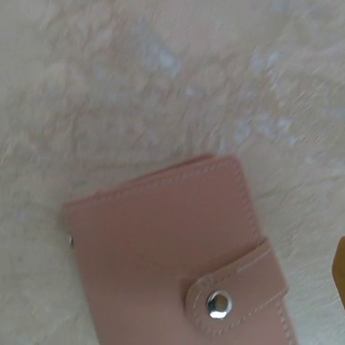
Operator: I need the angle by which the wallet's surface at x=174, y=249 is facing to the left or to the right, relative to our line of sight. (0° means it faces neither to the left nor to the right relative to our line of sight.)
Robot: 3° right
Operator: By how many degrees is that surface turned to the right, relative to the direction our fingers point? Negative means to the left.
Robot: 0
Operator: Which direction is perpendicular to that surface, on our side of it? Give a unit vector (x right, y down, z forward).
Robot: (0.05, -0.01, -1.00)
